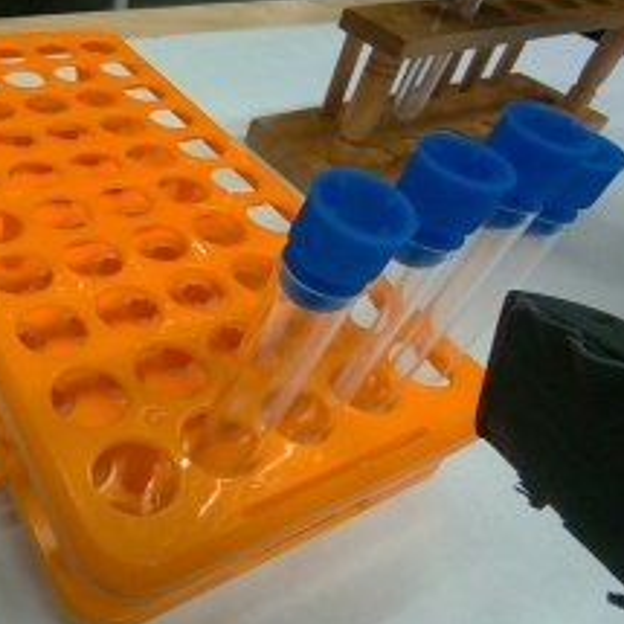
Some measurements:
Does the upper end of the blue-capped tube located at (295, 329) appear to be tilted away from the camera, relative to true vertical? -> no
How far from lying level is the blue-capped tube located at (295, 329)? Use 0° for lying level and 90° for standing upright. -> 81 degrees
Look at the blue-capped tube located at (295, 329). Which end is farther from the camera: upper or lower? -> lower
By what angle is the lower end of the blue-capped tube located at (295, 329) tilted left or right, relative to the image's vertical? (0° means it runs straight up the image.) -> 29 degrees left
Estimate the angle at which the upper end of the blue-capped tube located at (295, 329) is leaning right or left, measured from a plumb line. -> 2 degrees right
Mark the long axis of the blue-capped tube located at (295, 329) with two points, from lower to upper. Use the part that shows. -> (214, 473) and (379, 178)
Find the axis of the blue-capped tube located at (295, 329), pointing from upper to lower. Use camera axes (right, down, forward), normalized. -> x=-0.32, y=0.57, z=0.75
